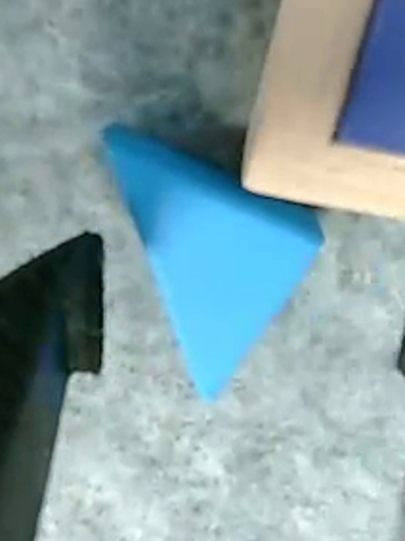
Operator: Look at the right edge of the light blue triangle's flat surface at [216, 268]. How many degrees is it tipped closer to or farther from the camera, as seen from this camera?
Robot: 3 degrees closer
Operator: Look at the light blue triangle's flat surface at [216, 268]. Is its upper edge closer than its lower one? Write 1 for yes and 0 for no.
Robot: 1
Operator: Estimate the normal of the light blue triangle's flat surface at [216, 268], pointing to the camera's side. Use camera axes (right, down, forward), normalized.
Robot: x=-0.06, y=0.57, z=-0.82
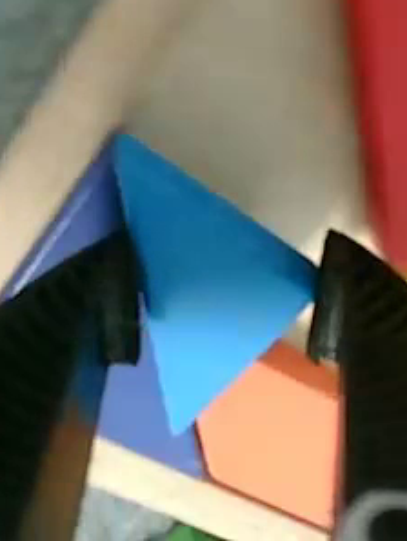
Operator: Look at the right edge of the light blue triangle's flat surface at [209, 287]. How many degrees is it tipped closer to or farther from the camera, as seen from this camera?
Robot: 0 degrees
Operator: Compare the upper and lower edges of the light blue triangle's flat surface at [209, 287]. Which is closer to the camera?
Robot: upper
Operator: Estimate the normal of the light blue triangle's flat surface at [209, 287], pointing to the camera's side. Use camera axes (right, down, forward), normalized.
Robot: x=0.00, y=0.41, z=-0.91
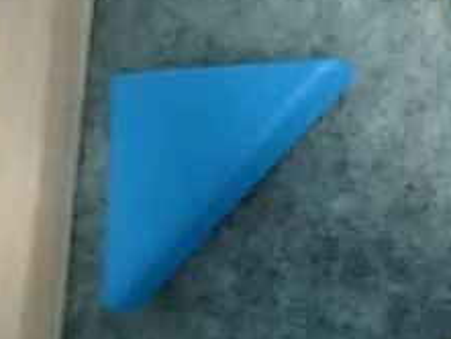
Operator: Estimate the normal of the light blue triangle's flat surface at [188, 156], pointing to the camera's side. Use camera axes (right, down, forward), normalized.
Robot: x=-0.39, y=-0.12, z=-0.91
